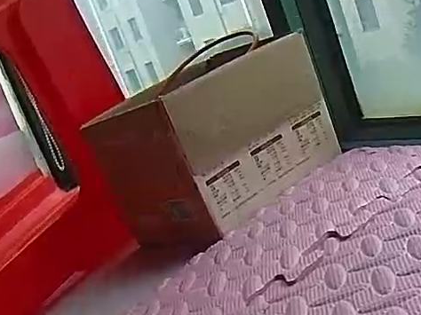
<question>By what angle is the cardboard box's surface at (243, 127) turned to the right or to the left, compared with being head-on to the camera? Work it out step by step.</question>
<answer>Normal (right, down, forward): x=0.58, y=-0.07, z=-0.81
Result: 39° to the right</answer>
